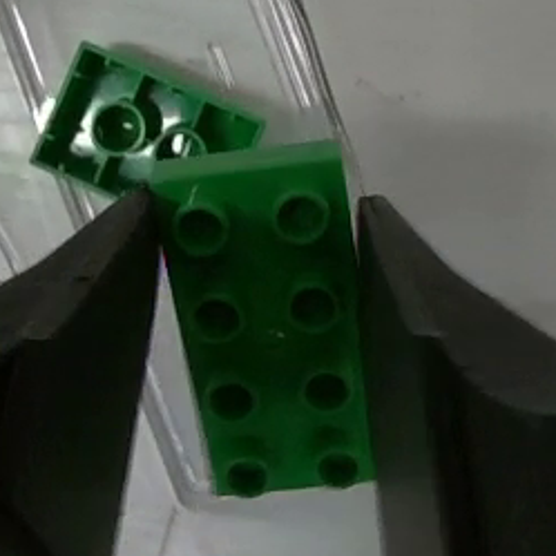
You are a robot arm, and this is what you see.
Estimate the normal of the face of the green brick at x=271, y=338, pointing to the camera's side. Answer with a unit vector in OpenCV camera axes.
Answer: [-0.01, 0.47, -0.88]
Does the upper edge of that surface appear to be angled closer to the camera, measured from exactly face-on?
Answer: Yes
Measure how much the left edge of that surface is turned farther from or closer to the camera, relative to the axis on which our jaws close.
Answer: 0°
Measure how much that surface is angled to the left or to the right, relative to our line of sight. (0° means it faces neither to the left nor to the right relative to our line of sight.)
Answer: Left by 1°
